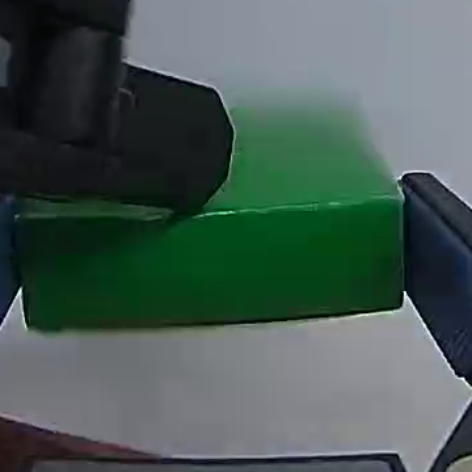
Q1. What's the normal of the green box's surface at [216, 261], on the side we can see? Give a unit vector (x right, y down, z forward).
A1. [0.13, 0.36, -0.92]

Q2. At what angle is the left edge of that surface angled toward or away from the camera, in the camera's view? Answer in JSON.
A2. {"direction": "toward", "degrees": 7}

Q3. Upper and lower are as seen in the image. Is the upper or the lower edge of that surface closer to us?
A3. The upper edge

